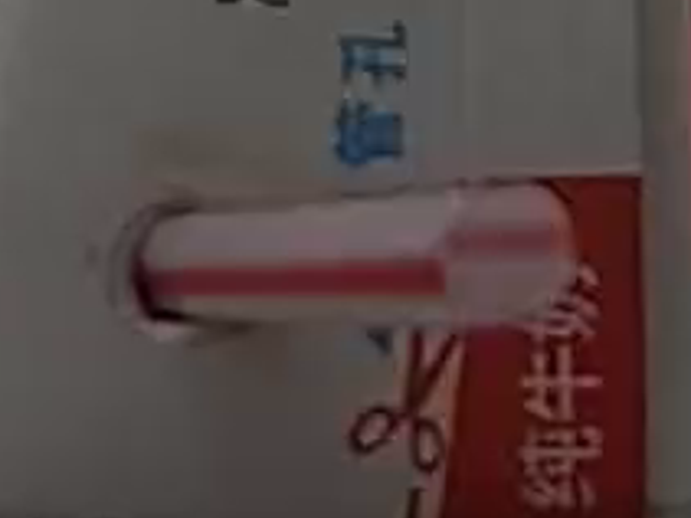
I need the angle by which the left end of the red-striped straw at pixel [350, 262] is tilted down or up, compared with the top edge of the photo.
2° down.
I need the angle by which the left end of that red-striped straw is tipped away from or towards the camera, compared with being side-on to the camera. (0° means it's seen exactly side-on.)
5° away.
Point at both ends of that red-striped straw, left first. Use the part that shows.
[128, 269] and [572, 251]
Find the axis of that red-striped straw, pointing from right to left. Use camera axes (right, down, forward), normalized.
[-1.00, 0.04, 0.09]
